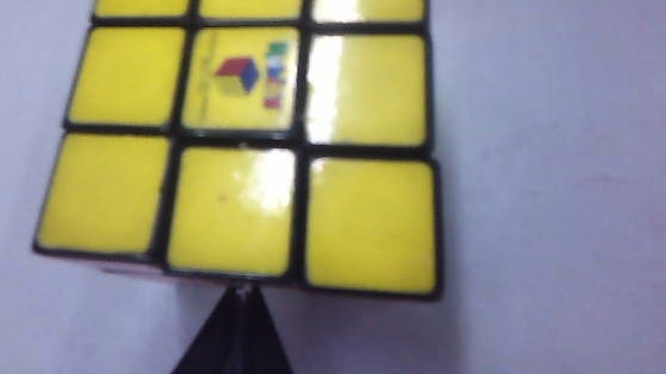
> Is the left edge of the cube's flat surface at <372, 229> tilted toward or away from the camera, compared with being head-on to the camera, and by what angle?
0°
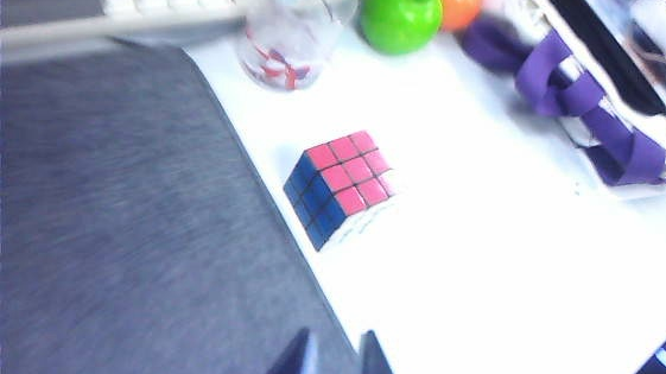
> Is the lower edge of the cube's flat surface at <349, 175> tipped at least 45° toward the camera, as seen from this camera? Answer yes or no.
no
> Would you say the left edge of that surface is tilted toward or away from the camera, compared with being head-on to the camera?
toward
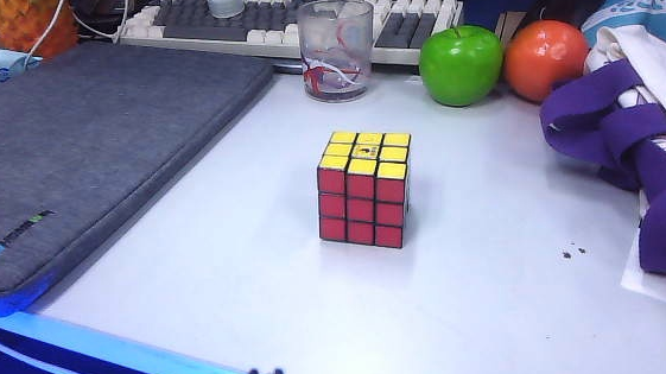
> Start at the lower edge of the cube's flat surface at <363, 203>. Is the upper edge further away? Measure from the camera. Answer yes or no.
no
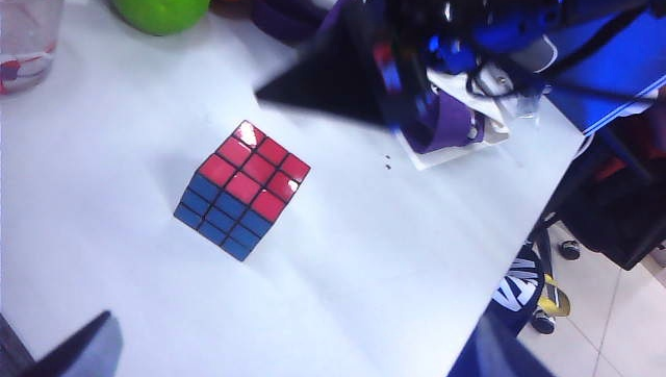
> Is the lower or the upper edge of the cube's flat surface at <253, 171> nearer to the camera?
lower
